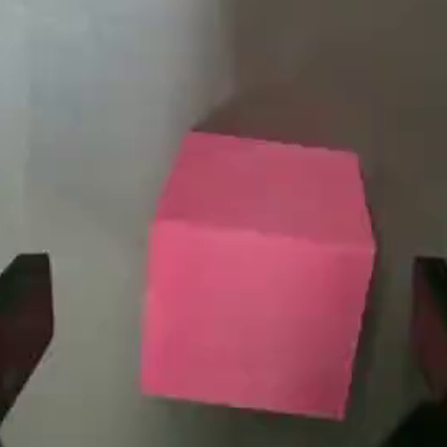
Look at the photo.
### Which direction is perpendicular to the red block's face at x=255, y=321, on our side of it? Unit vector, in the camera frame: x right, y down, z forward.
(-0.10, 0.47, -0.88)

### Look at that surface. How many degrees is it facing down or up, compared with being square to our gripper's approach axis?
6° down

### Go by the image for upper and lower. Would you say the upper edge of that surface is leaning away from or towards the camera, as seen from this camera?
towards the camera

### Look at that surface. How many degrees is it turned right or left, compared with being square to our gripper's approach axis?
1° left

